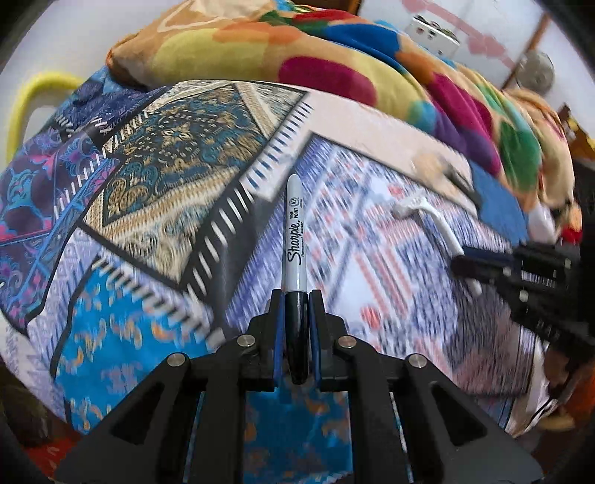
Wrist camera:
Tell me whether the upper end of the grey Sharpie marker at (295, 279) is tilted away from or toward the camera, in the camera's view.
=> away from the camera
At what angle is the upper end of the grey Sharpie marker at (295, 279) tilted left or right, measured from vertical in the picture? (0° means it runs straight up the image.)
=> 1° left
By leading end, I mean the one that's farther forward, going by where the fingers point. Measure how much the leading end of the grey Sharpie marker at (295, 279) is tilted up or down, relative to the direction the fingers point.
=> 44° up
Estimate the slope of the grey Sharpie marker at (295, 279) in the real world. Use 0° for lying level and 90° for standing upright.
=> 5°
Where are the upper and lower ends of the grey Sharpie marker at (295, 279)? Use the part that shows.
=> (294, 174) and (297, 384)
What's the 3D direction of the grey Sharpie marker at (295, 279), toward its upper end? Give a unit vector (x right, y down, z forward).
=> [-0.02, -0.86, 0.51]
